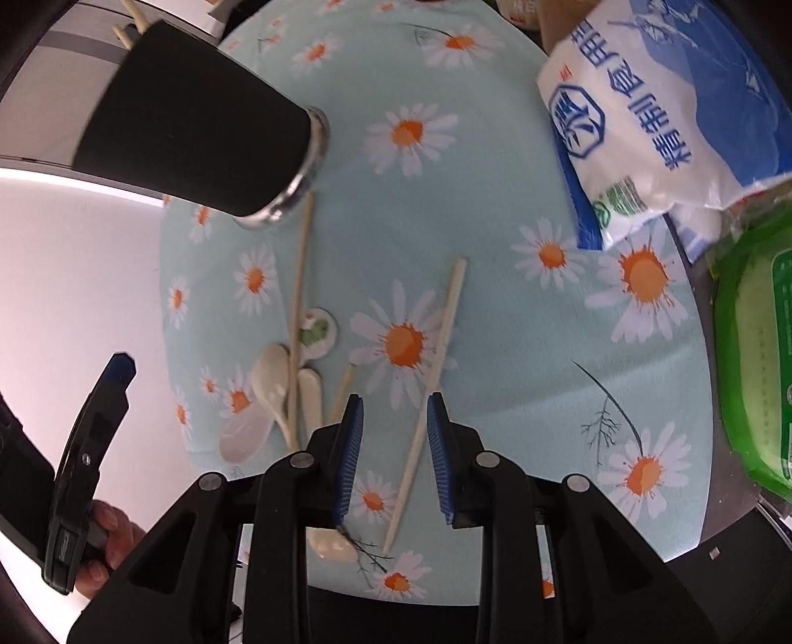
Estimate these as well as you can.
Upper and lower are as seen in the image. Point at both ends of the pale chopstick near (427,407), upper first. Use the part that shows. (460,257) and (384,553)
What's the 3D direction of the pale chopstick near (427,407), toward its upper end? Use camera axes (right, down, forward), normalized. x=0.21, y=-0.98, z=-0.06
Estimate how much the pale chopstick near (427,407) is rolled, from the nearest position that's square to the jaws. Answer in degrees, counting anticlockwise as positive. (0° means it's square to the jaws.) -12
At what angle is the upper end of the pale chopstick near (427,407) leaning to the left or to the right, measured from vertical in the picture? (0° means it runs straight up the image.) To the right by 14°
